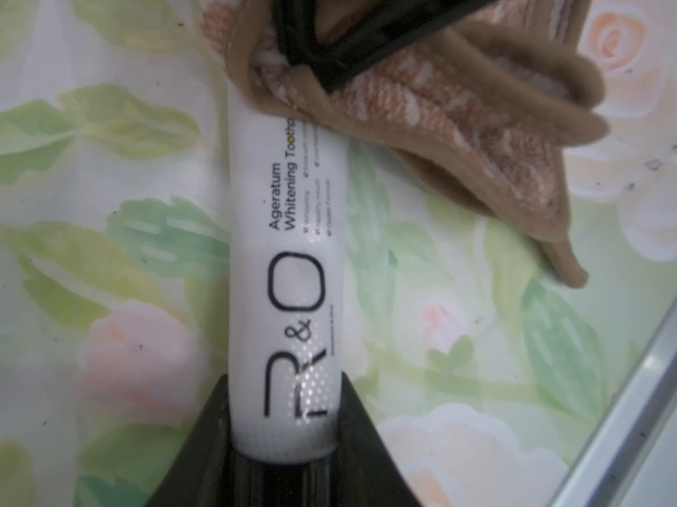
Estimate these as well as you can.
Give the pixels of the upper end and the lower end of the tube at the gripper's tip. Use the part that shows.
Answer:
(x=292, y=105) and (x=287, y=464)
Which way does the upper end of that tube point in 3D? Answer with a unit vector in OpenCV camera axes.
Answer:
x=-0.02, y=-0.98, z=0.18
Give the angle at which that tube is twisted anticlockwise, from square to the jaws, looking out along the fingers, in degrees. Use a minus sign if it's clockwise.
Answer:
-2
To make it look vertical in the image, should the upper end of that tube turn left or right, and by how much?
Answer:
turn it 1 deg left
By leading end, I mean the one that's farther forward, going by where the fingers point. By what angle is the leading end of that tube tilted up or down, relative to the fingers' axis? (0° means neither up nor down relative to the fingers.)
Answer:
46 deg up
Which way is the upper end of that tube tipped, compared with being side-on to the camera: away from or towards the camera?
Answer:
away
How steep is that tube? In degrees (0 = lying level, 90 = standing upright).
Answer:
9 deg
